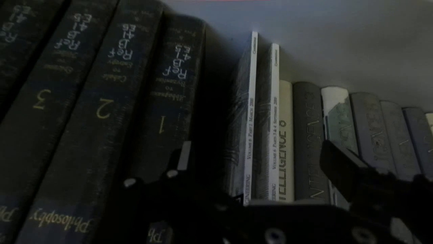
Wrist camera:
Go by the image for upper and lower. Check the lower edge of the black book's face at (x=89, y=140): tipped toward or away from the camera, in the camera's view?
toward the camera
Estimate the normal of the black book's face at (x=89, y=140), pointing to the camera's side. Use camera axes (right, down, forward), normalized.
(0.09, -0.42, -0.90)
